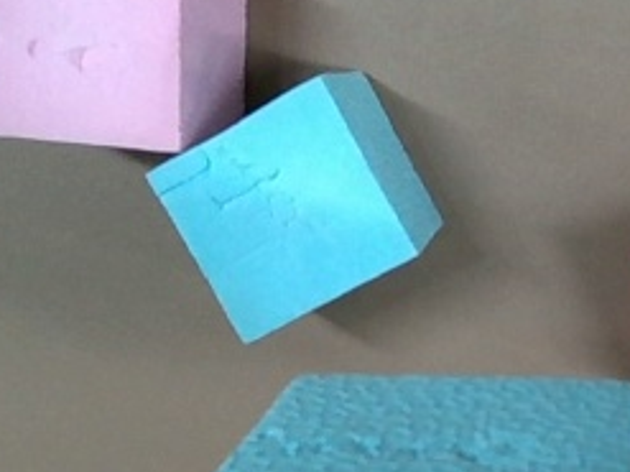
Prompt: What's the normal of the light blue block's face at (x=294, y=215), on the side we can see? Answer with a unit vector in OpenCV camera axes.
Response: [-0.27, 0.18, -0.95]

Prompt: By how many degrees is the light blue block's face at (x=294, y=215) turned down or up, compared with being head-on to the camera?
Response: Down by 10°

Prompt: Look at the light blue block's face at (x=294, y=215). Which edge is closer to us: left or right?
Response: Right

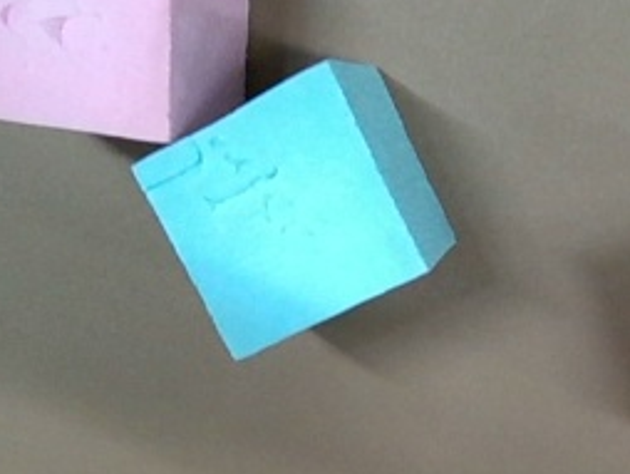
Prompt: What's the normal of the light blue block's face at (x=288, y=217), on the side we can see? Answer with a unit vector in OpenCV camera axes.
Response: [-0.29, 0.14, -0.95]

